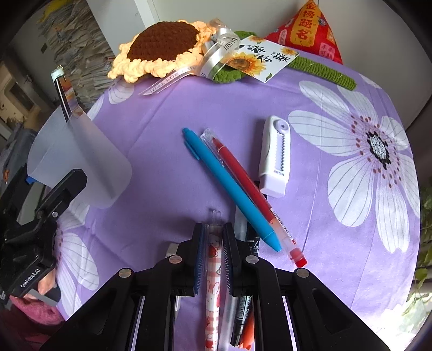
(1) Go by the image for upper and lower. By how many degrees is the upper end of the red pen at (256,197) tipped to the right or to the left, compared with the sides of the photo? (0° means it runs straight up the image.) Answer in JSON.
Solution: {"direction": "left", "degrees": 36}
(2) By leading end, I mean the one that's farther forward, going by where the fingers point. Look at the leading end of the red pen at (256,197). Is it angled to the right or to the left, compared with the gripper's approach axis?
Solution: left
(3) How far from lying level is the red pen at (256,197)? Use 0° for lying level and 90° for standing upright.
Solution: 7 degrees
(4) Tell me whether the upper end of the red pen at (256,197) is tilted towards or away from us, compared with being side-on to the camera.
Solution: away
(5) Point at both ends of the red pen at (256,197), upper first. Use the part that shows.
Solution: (204,130) and (304,265)
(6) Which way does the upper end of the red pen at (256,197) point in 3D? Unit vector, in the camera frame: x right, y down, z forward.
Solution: (-0.48, -0.71, 0.52)
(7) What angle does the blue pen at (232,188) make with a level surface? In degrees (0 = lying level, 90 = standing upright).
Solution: 9 degrees
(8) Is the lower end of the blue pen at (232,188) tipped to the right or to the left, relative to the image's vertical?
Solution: right
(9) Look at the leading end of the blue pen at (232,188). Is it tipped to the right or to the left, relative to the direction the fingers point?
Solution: left
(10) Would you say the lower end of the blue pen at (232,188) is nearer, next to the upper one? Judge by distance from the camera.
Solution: yes
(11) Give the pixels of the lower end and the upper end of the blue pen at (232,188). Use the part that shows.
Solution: (281,249) and (183,128)
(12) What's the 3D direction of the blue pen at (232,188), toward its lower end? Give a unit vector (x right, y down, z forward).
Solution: (0.52, 0.67, -0.53)
